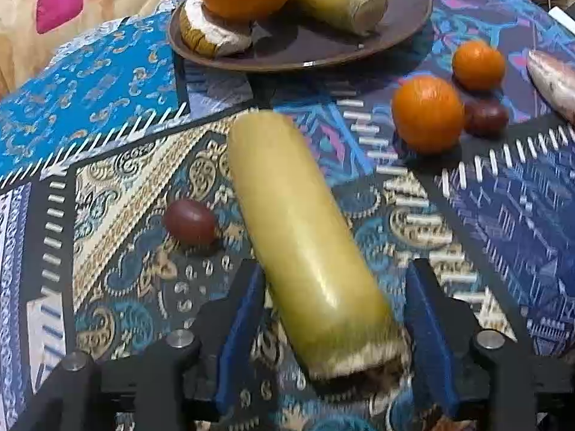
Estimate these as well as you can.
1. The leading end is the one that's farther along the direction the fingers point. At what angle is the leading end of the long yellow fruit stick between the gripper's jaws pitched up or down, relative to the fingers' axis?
38 degrees up.
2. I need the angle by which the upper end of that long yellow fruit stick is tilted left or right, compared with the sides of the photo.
23 degrees left.
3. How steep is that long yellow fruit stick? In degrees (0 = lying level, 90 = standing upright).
1 degree.
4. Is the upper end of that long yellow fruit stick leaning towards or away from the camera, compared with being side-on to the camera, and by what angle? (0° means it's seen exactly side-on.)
30 degrees away from the camera.
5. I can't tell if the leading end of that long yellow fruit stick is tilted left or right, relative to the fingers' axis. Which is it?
Left.
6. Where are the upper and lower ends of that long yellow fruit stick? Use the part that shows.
[250, 111] and [364, 383]
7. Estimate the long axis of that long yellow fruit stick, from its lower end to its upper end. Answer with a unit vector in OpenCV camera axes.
(-0.32, -0.80, 0.51)
